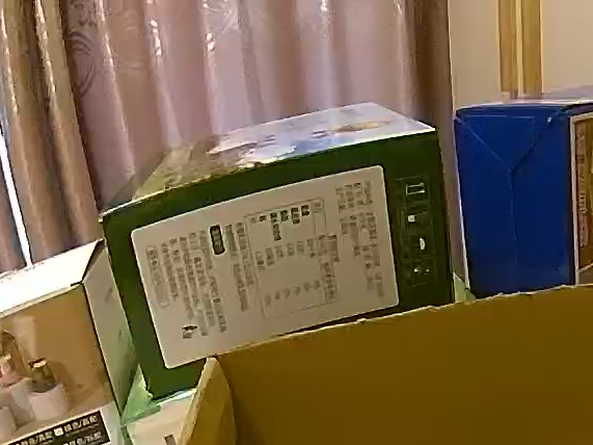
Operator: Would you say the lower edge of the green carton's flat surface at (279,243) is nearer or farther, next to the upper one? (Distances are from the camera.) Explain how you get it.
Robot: Normal (right, down, forward): x=0.06, y=0.18, z=-0.98
Result: Farther
